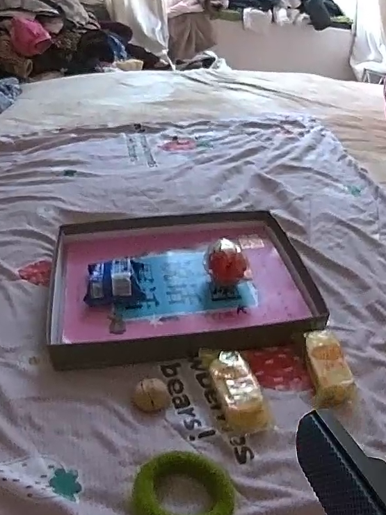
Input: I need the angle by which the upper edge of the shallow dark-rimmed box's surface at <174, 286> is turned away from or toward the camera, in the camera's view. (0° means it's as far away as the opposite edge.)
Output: Away from the camera by 49 deg
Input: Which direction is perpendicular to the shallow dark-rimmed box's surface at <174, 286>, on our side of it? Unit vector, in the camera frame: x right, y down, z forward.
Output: [0.03, -0.80, -0.60]
